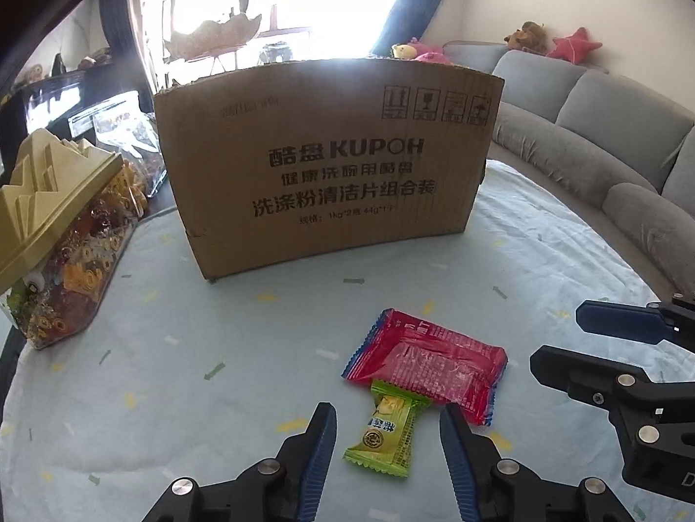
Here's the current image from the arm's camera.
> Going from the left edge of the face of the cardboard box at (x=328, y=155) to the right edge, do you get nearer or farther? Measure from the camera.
farther
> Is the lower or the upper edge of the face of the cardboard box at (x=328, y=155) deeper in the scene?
lower
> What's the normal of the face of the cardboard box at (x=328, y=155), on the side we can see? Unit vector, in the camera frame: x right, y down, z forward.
[0.26, 0.63, -0.73]
